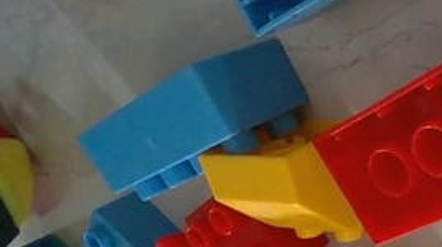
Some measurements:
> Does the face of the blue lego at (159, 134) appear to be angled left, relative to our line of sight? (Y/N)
Y
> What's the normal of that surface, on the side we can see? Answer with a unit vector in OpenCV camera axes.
x=-0.71, y=0.33, z=-0.62
